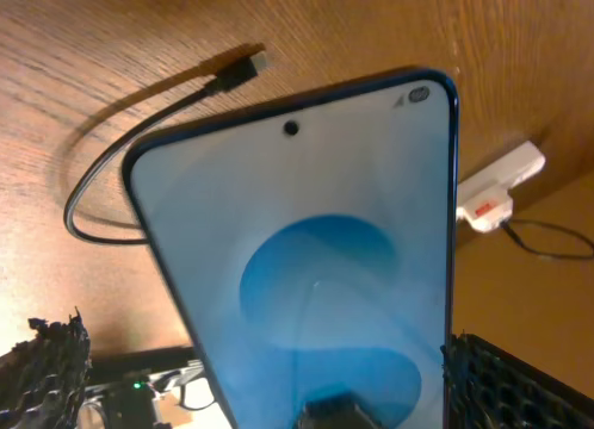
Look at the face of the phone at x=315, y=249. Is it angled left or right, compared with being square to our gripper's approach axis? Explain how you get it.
Normal (right, down, forward): x=0.19, y=0.45, z=-0.87
Fingers: x=-0.05, y=-0.44, z=0.90
Result: Right.
